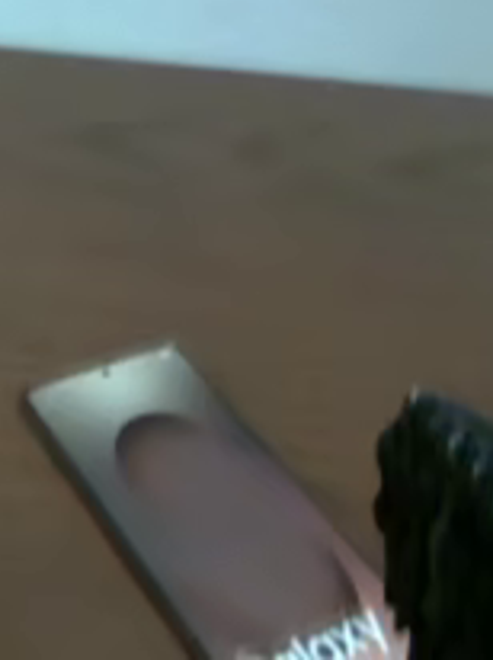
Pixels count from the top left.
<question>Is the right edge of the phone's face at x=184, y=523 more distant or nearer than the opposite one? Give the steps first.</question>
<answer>Normal (right, down, forward): (0.31, -0.69, -0.65)
Result: More distant.</answer>
